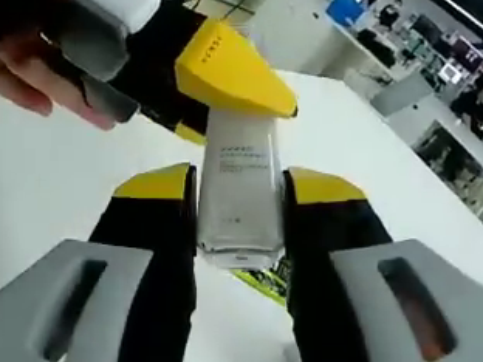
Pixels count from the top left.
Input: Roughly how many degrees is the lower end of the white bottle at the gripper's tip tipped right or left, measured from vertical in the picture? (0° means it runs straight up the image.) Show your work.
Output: Ends: lower (241, 270); upper (239, 108)
Result: right by 1°
